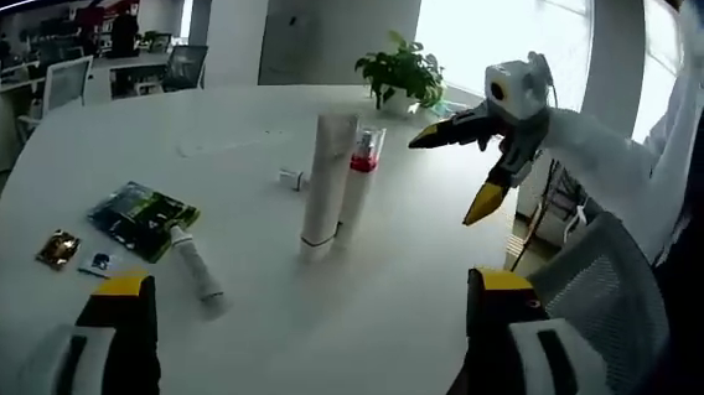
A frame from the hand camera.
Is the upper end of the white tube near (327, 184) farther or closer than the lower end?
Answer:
Closer.
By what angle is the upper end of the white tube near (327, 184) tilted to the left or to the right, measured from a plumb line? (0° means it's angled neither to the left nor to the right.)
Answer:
To the left by 1 degree.
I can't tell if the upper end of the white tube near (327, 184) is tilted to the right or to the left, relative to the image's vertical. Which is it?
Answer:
To the right.
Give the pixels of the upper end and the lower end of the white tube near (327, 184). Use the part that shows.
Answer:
(340, 112) and (313, 256)
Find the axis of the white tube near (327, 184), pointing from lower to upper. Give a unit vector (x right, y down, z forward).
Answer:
(0.21, -0.83, -0.51)
